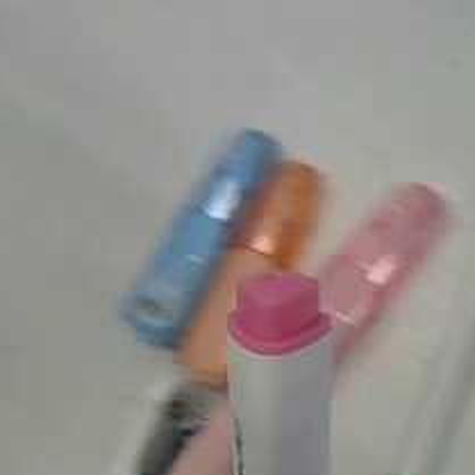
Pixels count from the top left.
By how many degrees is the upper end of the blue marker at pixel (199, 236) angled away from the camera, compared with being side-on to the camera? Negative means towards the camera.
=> 12
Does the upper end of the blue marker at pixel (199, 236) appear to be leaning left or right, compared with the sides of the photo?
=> right
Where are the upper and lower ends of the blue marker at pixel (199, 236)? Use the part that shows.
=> (257, 127) and (144, 340)
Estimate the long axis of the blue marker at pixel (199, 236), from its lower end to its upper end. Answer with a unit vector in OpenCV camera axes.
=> x=0.48, y=-0.85, z=0.23
